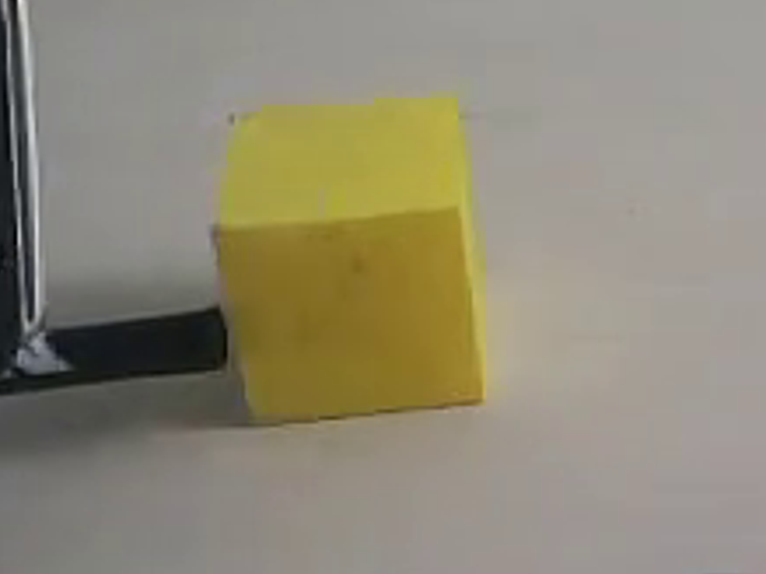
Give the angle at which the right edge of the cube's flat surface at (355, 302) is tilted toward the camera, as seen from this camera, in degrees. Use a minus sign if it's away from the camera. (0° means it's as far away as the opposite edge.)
4
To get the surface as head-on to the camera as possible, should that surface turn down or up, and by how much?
Turn it 33 deg up
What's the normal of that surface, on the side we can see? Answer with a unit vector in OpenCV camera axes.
[-0.04, 0.54, -0.84]
